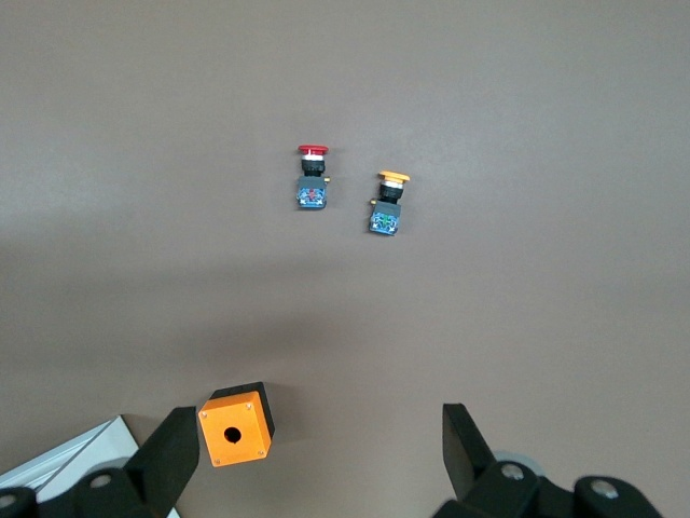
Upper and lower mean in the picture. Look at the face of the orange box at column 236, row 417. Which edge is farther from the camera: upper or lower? lower
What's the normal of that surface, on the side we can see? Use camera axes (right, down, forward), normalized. [0.00, 0.15, -0.99]
